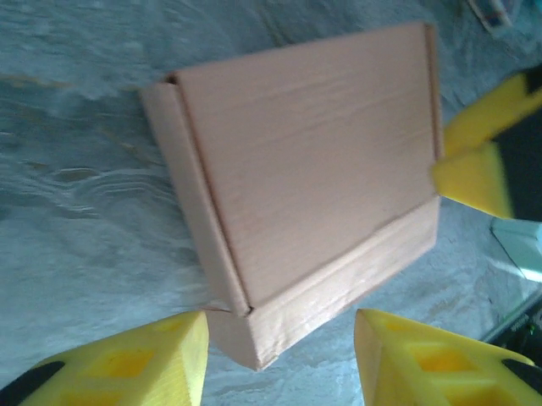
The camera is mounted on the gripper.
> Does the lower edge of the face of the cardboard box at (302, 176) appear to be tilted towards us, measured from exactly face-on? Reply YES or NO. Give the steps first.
Normal (right, down, forward): (0.52, 0.18, -0.83)
Result: NO
